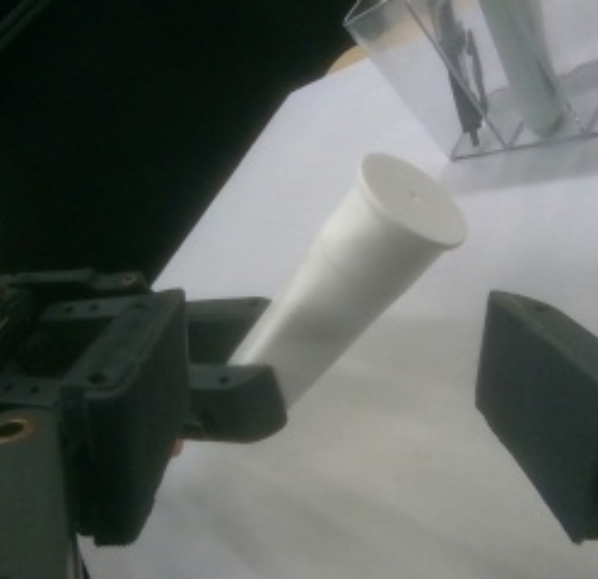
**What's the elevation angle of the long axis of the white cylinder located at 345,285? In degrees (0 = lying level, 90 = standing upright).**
19°

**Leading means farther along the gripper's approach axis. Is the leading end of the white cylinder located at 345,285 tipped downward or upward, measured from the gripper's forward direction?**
down

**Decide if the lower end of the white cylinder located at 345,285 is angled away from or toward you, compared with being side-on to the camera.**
away

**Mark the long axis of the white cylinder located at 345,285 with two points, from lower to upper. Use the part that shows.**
256,384 and 437,183

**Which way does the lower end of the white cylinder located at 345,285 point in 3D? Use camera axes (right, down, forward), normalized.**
(-0.49, 0.60, 0.63)

